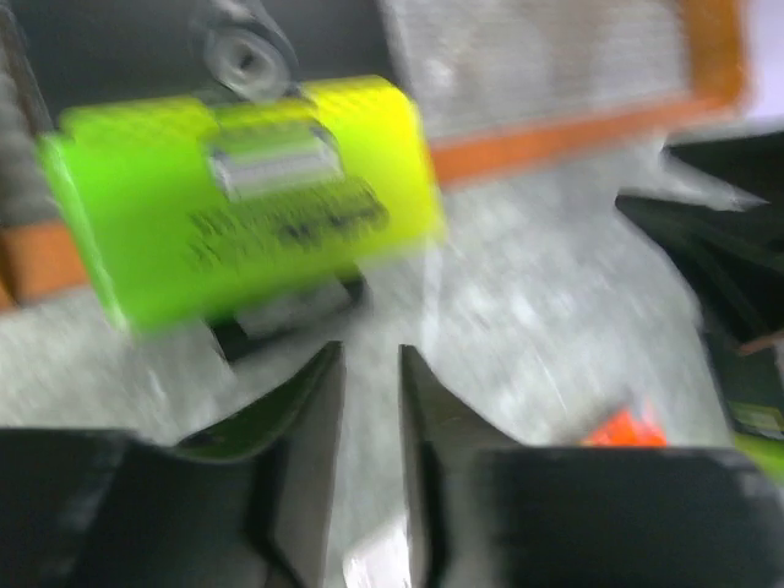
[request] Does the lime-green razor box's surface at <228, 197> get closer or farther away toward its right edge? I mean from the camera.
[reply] Farther away.
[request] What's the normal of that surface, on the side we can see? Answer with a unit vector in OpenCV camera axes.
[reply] (0.54, 0.00, -0.84)
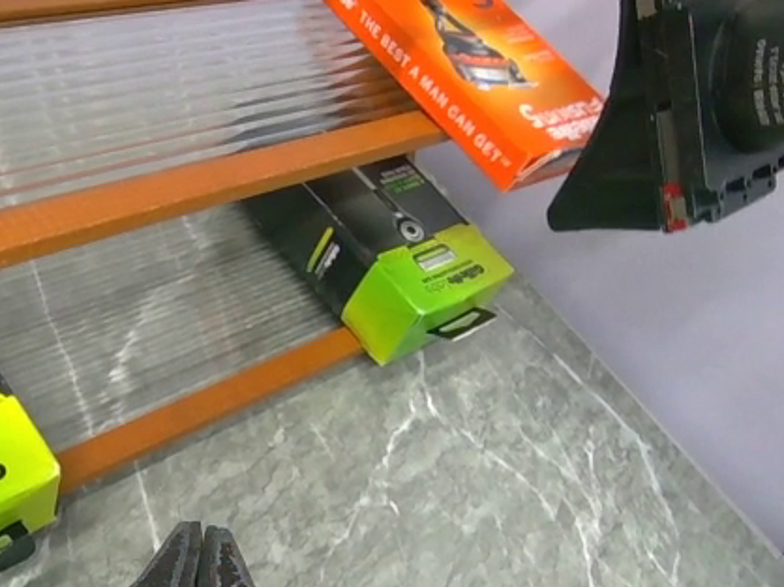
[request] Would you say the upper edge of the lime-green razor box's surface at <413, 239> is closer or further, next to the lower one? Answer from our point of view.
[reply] Further.
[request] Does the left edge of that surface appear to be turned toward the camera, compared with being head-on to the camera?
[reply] Yes.
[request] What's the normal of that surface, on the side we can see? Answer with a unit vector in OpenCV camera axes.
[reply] (0.45, -0.62, -0.64)
